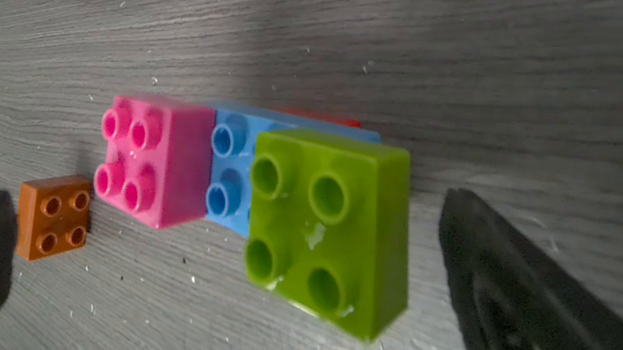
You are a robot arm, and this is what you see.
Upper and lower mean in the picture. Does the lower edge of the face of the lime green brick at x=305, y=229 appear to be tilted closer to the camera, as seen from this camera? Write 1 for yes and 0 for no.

0

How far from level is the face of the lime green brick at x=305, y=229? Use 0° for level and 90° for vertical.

7°.

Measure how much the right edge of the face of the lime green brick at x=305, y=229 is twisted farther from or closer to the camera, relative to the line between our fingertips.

36° closer to the camera.

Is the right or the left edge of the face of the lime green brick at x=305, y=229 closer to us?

The right edge.

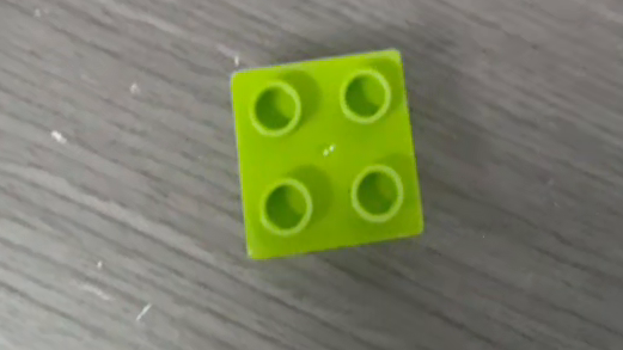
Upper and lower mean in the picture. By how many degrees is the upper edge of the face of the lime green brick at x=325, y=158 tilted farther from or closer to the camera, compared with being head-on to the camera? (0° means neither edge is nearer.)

1° closer to the camera.

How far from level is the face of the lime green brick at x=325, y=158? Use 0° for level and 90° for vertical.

4°.

